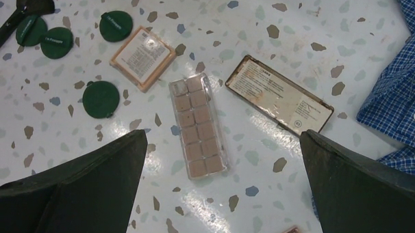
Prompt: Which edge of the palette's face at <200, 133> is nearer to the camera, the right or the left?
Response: the right edge

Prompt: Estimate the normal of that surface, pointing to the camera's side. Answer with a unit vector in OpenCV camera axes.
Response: [-0.22, -0.17, -0.96]

